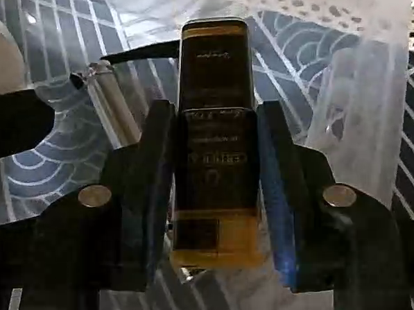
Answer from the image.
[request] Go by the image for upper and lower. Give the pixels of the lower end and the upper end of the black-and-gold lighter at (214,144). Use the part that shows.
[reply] (214,268) and (215,19)
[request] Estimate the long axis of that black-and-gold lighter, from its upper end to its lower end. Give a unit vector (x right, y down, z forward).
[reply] (-0.01, 0.93, -0.37)
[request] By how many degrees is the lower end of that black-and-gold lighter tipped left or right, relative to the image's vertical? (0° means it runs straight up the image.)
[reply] 0°
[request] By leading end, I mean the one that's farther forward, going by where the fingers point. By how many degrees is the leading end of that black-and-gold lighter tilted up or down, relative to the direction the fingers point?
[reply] 34° up
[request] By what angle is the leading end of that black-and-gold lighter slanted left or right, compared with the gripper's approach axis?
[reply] 0°
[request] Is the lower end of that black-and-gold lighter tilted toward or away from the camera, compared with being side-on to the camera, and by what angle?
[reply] 26° toward the camera
